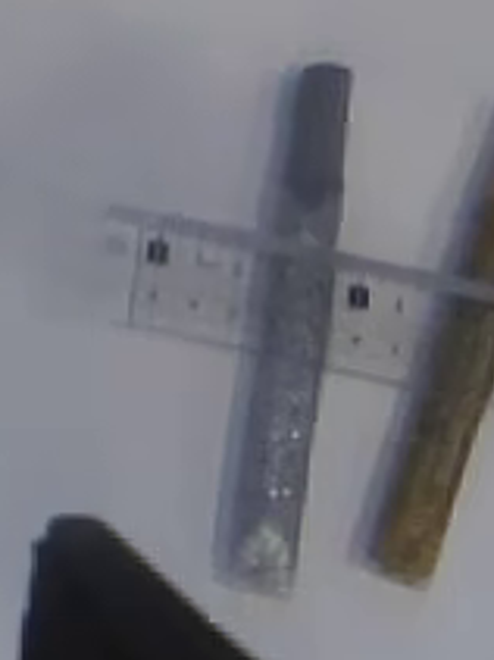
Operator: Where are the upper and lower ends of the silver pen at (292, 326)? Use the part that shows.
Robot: (329, 63) and (255, 590)
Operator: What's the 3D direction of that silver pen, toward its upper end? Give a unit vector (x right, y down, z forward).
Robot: x=0.15, y=-0.96, z=0.25
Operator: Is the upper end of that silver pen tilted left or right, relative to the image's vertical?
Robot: Right
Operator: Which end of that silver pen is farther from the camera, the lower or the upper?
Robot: The upper end
